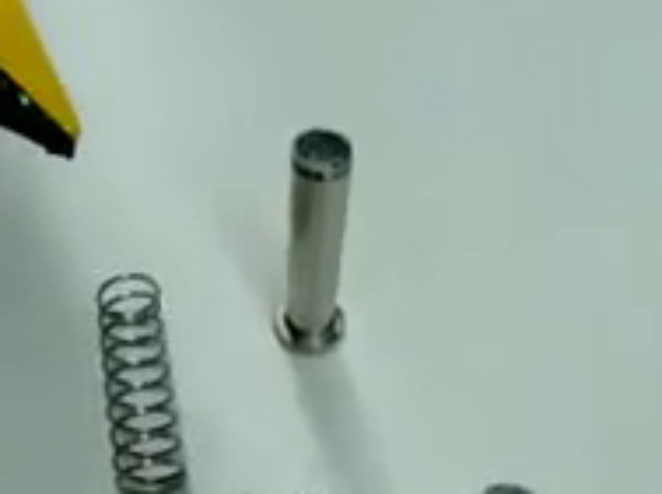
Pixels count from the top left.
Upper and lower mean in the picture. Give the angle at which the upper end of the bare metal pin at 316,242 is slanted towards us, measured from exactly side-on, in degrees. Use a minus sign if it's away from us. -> 51
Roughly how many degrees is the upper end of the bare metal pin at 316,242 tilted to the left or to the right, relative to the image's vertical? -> 4 degrees to the right
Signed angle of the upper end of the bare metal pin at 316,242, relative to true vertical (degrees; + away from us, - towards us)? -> -1
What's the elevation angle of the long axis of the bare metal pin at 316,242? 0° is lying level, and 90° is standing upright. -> 89 degrees
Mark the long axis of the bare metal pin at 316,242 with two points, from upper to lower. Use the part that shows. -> 323,132 and 309,352
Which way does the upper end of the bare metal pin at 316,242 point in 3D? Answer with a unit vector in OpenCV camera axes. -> x=0.06, y=-0.65, z=-0.76
